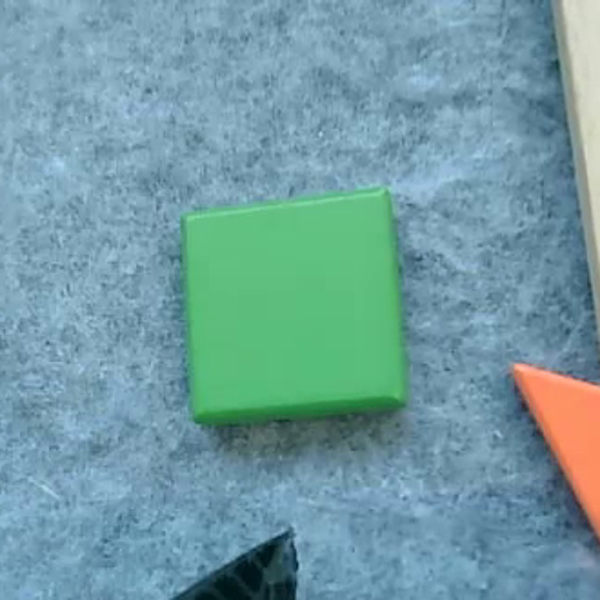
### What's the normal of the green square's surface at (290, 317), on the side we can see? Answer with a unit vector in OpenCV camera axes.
x=-0.19, y=-0.25, z=-0.95

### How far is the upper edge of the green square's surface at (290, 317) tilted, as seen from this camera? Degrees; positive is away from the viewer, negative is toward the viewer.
13

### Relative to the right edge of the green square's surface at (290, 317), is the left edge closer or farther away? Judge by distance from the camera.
farther away

